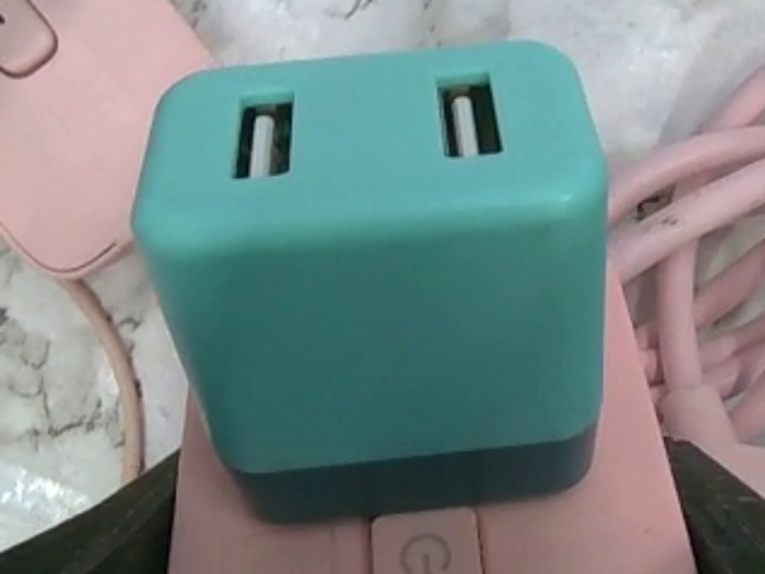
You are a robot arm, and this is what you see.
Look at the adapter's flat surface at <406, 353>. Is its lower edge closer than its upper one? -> no
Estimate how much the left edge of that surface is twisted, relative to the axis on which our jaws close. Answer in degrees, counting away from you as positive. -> -5
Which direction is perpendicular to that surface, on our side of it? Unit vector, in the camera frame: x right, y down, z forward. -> x=0.00, y=0.64, z=-0.77
